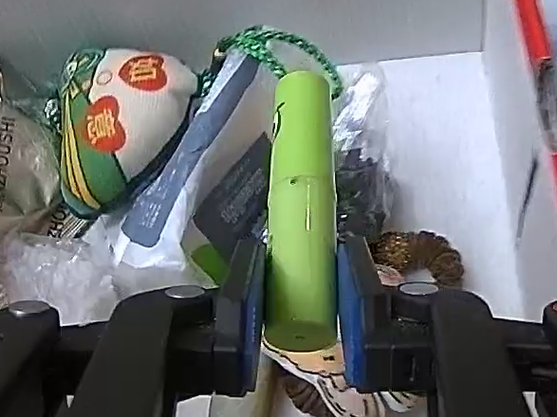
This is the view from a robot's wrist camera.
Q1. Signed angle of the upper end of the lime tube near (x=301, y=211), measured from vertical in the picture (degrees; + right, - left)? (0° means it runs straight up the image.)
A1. -1

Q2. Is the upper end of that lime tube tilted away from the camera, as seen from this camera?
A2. Yes.

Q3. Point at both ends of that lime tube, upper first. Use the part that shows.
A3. (x=300, y=71) and (x=303, y=351)

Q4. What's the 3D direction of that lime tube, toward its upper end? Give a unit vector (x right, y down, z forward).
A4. [0.02, -0.75, 0.66]

